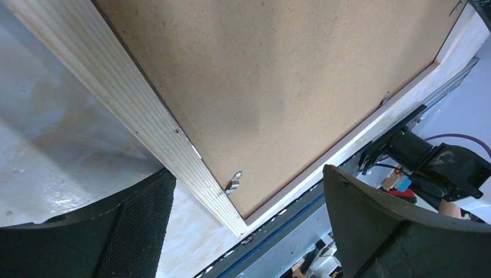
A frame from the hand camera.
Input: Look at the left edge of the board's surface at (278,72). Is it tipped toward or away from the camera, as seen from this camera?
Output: toward
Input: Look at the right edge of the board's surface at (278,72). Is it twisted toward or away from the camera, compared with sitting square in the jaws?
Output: away
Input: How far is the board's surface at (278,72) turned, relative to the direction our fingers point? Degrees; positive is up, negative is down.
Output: 1
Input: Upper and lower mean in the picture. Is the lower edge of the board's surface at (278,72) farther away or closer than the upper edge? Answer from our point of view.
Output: farther away
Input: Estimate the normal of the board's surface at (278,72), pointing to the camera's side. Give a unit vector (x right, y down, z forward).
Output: [0.59, 0.60, -0.54]
